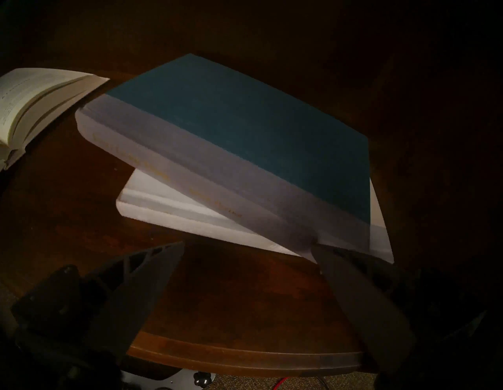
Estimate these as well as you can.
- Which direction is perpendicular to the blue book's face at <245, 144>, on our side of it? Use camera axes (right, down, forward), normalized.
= [0.24, -0.52, -0.82]
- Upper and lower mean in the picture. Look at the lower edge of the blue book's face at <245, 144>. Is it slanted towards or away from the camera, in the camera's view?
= towards
